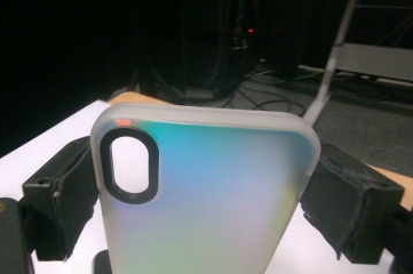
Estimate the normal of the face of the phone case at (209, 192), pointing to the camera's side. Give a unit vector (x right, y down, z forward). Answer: x=0.08, y=0.49, z=-0.87
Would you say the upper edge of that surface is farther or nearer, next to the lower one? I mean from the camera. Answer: nearer
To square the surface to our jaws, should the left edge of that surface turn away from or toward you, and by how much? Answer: turn it 3 degrees toward me
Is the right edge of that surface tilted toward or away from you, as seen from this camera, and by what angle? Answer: 6 degrees away
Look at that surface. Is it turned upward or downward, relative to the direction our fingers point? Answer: down
